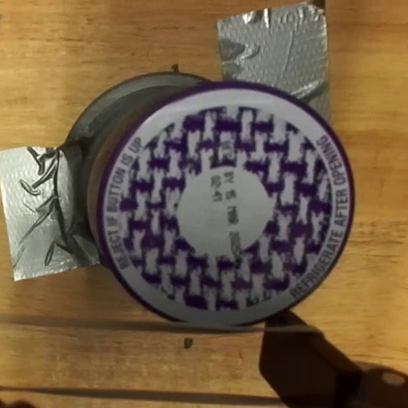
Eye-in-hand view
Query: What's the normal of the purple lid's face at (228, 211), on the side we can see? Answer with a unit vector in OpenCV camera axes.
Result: [0.23, 0.12, -0.97]
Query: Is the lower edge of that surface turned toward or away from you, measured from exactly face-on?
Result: Away.
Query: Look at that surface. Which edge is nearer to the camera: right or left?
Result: Left.
